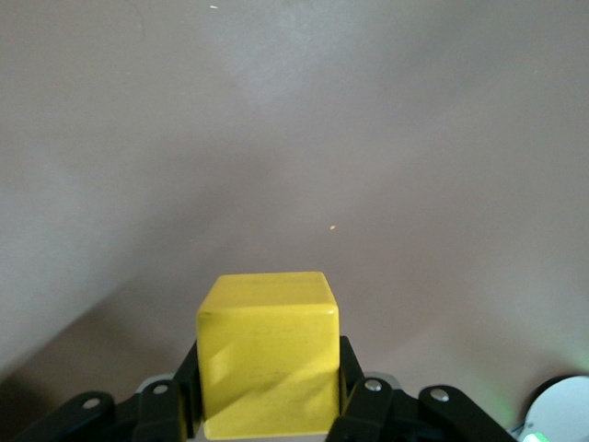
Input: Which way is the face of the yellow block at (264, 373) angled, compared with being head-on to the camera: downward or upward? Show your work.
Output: Normal (right, down, forward): [0.04, 0.08, -1.00]
Result: down
